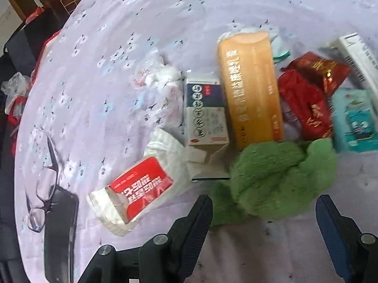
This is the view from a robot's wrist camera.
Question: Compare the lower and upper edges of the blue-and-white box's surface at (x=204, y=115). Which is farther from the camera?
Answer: upper

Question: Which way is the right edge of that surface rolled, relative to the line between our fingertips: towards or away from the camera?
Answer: away

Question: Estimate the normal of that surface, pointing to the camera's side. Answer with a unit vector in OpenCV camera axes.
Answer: (0.06, -0.46, -0.89)

